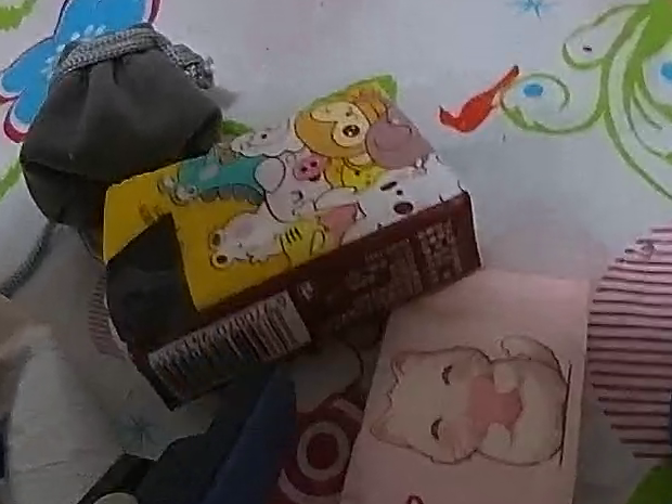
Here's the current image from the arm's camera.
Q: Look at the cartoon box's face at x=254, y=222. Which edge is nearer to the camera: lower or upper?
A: the lower edge
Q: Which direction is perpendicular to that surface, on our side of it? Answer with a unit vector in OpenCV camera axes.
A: x=-0.20, y=-0.58, z=-0.79
